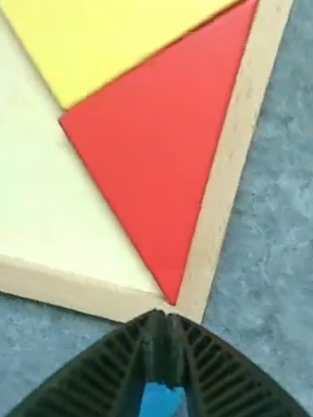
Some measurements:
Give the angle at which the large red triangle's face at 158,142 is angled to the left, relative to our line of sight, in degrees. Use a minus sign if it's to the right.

7

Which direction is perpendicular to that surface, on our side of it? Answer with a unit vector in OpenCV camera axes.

(-0.14, 0.10, -0.99)

